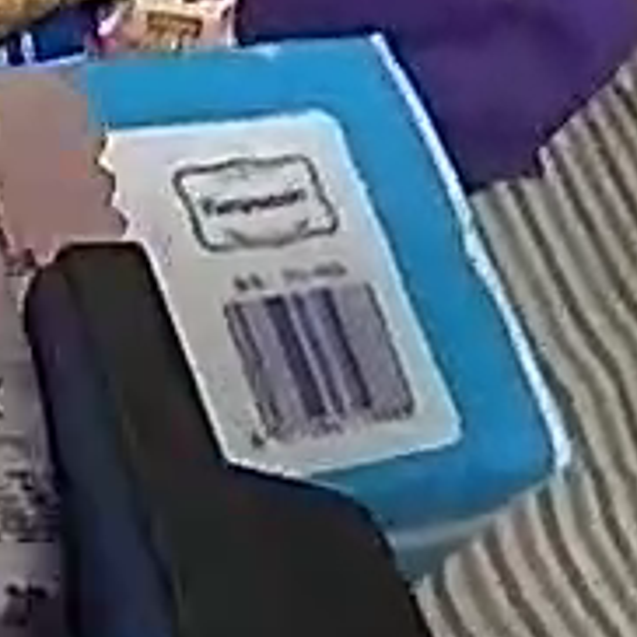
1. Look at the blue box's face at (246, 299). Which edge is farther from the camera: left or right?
right
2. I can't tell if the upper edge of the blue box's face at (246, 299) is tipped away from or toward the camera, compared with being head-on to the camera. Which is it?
away
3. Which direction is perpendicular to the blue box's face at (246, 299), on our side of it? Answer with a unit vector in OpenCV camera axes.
x=0.53, y=-0.48, z=-0.70
